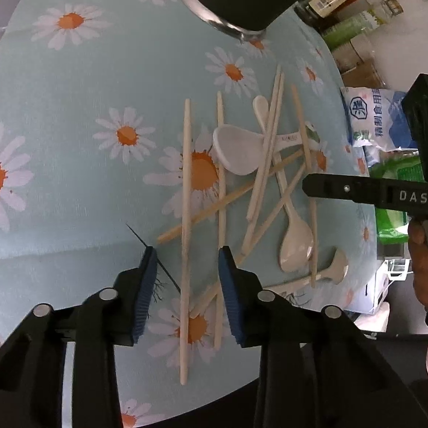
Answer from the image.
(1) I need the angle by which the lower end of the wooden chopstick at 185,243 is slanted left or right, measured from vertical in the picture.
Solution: Left by 1°.
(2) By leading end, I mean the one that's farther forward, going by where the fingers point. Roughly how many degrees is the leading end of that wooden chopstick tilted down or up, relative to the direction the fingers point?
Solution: Up by 66°.
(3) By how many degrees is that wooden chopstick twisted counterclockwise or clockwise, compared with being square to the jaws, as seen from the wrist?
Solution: Clockwise by 1°.
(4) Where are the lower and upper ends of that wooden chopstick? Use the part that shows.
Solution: 183,385 and 188,98
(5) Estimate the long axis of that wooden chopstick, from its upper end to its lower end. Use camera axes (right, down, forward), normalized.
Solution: [0.00, 1.00, -0.08]
